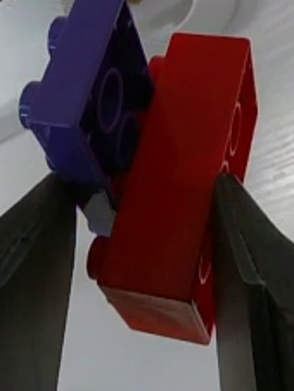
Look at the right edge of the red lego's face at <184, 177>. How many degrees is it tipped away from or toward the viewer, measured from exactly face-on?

Toward the viewer by 6°

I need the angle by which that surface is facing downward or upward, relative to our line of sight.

Upward by 27°

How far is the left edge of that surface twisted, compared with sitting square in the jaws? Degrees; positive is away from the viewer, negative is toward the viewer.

7

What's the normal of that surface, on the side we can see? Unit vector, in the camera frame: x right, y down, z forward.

x=-0.15, y=-0.43, z=-0.89

